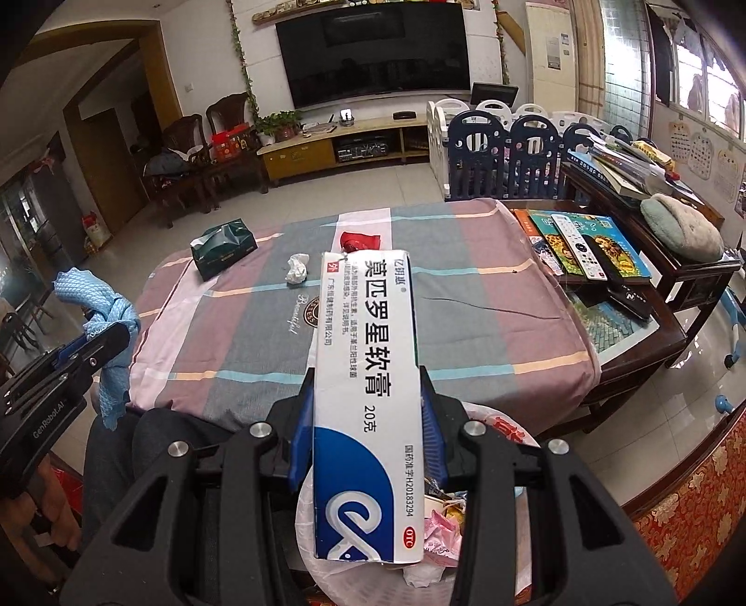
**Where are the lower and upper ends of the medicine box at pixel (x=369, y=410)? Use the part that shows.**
(x=369, y=565) and (x=368, y=250)

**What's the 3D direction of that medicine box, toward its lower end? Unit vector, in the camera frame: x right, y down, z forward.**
x=0.01, y=0.89, z=-0.45

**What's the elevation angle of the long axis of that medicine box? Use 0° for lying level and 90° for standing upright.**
18 degrees

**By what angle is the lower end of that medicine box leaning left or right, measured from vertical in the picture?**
0 degrees

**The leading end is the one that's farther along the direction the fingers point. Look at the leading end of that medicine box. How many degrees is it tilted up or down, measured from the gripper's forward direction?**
48 degrees up

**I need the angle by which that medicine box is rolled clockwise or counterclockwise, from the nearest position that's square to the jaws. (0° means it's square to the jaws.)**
0 degrees

